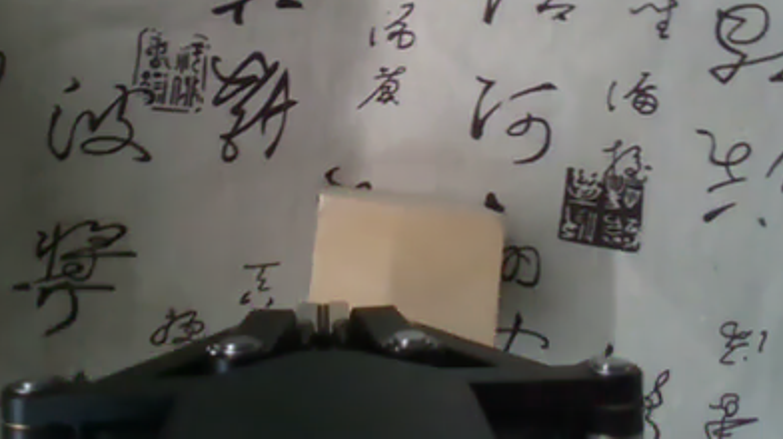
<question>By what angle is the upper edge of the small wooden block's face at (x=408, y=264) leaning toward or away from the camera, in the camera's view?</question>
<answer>7° toward.</answer>
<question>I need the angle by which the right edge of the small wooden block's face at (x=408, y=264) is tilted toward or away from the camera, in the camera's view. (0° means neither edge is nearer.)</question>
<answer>5° away.</answer>
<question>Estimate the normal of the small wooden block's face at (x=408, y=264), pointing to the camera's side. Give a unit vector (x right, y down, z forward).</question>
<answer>x=0.06, y=0.08, z=-0.99</answer>
